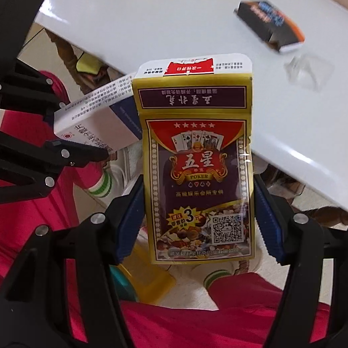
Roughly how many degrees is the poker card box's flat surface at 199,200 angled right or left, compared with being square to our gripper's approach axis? Left by 2 degrees
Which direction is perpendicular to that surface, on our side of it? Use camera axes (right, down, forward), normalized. (-0.15, -0.02, -0.99)
